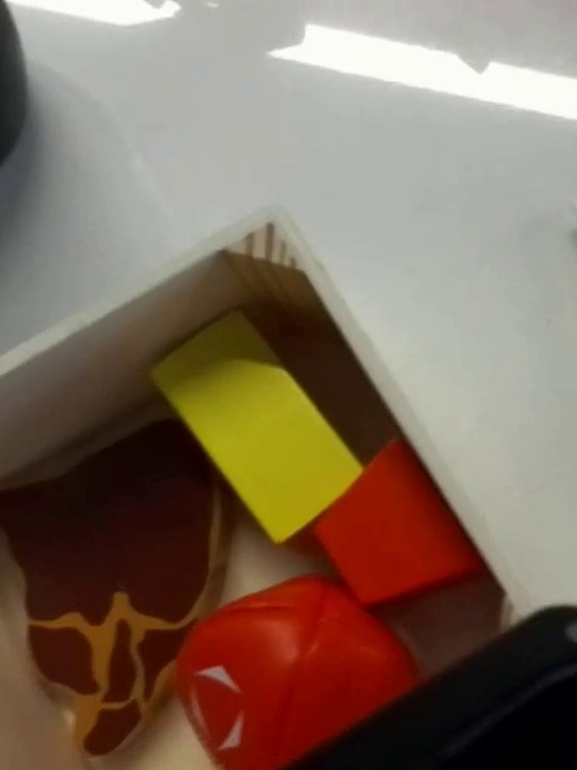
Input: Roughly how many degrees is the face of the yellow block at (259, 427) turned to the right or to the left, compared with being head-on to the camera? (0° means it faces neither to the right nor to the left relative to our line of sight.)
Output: 17 deg left
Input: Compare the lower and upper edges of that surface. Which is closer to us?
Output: Lower
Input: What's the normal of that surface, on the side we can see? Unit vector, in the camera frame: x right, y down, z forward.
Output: [-0.26, -0.24, -0.93]
